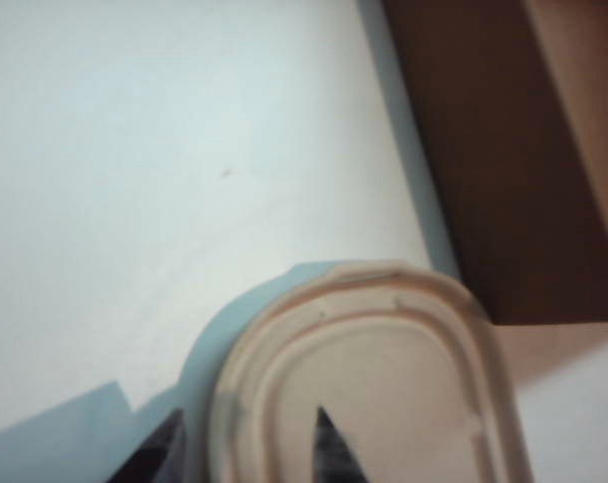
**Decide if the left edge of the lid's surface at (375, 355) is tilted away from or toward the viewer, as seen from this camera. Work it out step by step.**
Normal (right, down, forward): (0.48, -0.13, -0.87)
Result: toward the viewer

